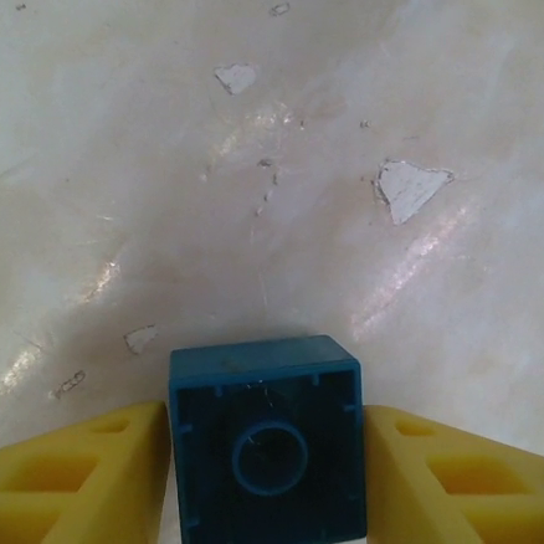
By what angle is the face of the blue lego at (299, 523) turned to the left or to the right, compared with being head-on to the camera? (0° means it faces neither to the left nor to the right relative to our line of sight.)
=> 11 degrees to the right
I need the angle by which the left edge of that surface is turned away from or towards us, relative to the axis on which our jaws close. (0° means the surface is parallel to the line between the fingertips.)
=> 6 degrees towards us
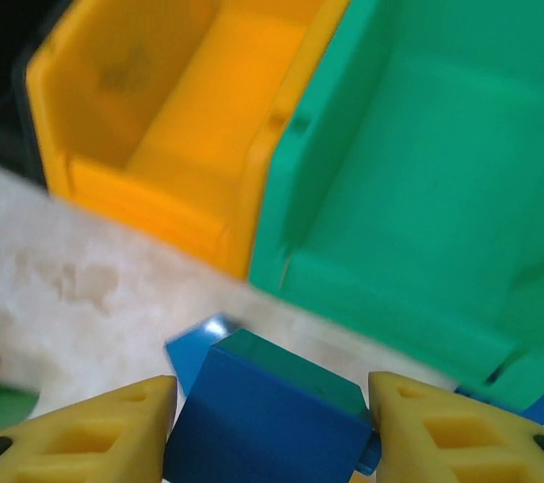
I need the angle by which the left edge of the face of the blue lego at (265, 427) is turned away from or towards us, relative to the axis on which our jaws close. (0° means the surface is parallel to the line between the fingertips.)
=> 7 degrees away from us
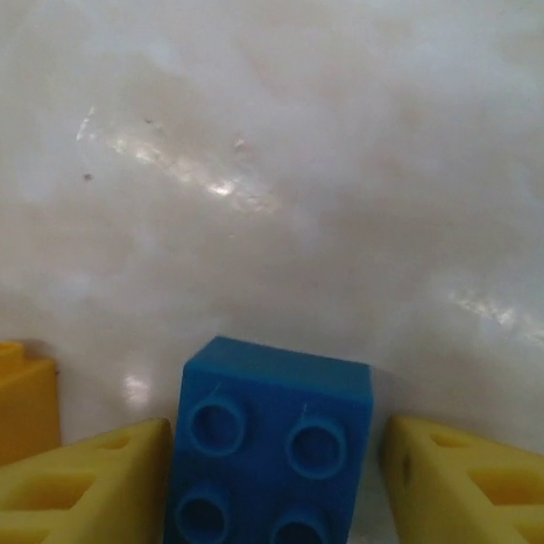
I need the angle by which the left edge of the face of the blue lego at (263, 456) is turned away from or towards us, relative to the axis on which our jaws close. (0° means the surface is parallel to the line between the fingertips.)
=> 6 degrees away from us
